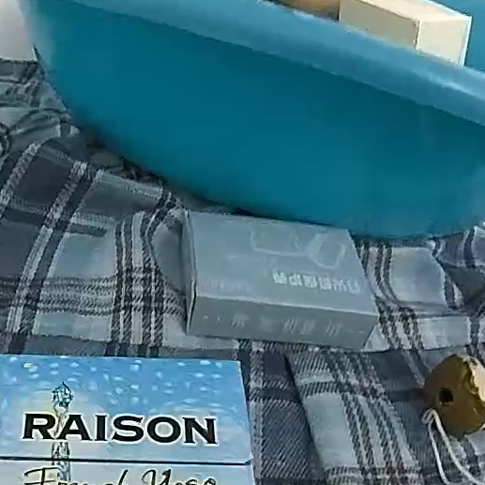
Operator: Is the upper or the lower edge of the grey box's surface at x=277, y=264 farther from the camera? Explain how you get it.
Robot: Normal (right, down, forward): [0.24, -0.74, -0.62]
Result: the upper edge
